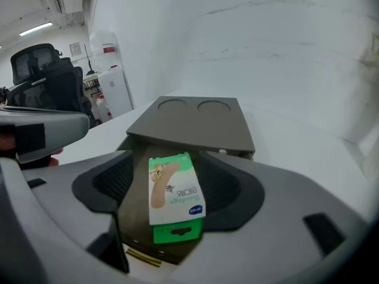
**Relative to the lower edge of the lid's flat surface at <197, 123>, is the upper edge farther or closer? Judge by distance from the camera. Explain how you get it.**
Normal (right, down, forward): (-0.02, -0.66, -0.75)
Result: Farther

